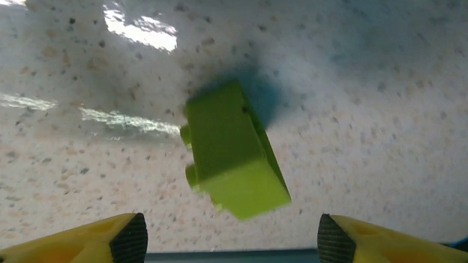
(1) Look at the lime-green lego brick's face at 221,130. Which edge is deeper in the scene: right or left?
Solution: the left edge
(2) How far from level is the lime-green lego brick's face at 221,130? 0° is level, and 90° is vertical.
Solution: 89 degrees
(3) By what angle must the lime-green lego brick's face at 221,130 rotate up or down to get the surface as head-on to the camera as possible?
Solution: turn it down by 36 degrees
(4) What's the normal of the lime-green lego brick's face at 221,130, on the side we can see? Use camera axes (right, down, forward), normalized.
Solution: (-0.32, -0.55, -0.78)
